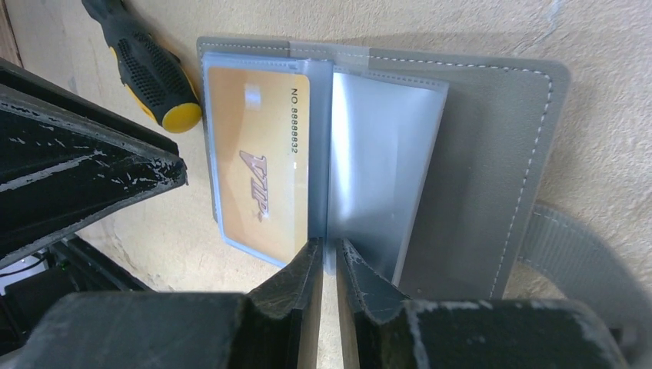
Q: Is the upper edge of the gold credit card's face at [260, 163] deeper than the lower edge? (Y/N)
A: N
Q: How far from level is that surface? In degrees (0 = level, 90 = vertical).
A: 1°
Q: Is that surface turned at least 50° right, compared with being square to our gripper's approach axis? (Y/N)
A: N
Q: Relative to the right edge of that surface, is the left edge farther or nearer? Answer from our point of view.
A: Farther
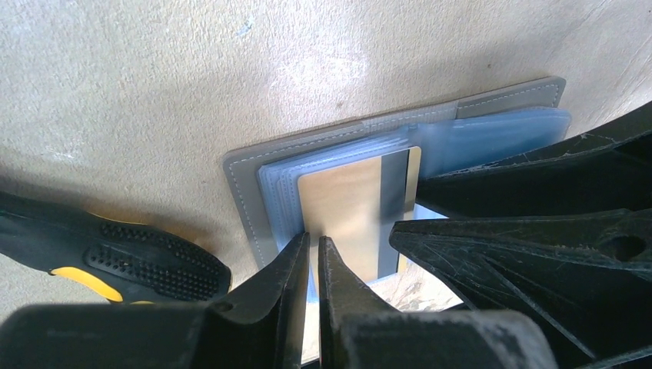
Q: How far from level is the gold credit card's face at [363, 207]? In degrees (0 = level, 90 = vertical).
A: 2°
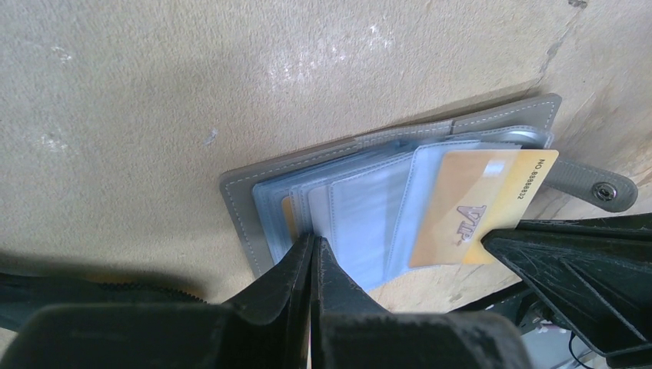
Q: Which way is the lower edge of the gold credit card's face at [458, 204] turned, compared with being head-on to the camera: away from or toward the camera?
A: Away
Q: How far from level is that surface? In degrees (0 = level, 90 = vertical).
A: 16°
